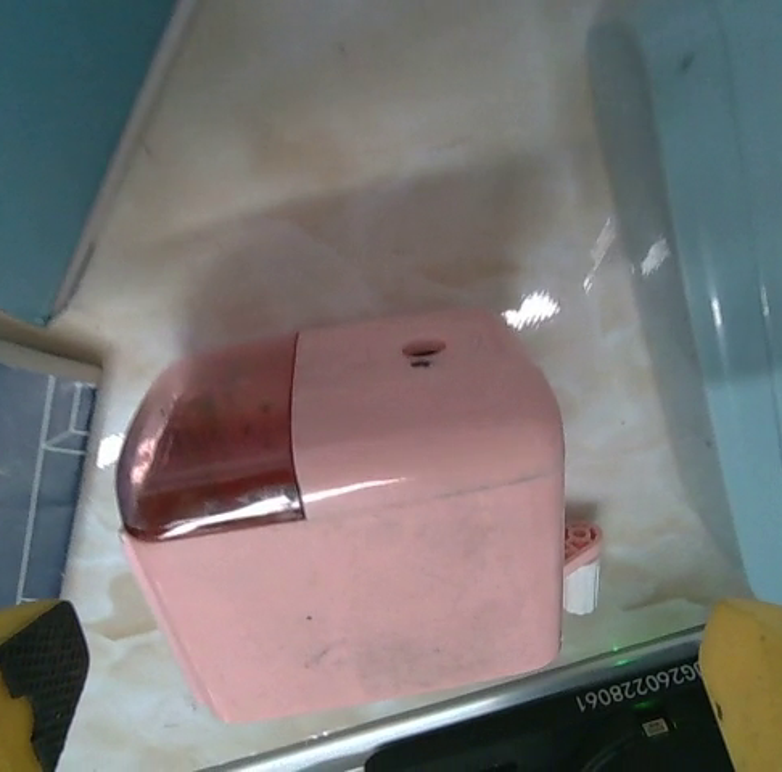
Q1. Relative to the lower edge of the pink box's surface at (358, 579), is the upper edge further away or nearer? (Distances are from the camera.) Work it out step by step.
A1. Normal (right, down, forward): [0.09, 0.45, -0.89]
Result: Nearer

